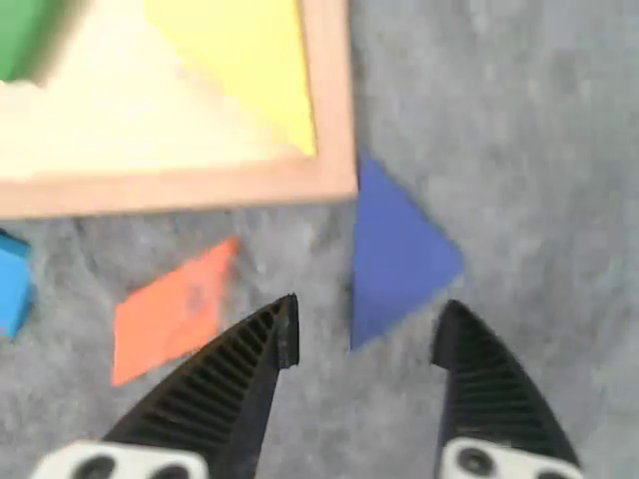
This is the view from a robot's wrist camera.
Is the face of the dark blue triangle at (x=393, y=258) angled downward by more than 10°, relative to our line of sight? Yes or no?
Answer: Yes
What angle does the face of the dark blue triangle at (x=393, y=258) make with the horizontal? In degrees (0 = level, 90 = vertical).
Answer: 1°
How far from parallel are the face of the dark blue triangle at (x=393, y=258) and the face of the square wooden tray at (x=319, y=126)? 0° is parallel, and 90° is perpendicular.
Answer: 6°
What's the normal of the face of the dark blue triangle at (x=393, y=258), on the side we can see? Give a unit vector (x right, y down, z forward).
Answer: [-0.02, 0.43, -0.90]
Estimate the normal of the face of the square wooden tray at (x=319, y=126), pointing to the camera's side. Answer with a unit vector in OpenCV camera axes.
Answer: [-0.10, 0.50, -0.86]
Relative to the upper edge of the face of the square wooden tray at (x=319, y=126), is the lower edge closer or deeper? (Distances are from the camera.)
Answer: Deeper
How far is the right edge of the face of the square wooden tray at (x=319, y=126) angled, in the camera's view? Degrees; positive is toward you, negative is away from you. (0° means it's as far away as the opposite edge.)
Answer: 6
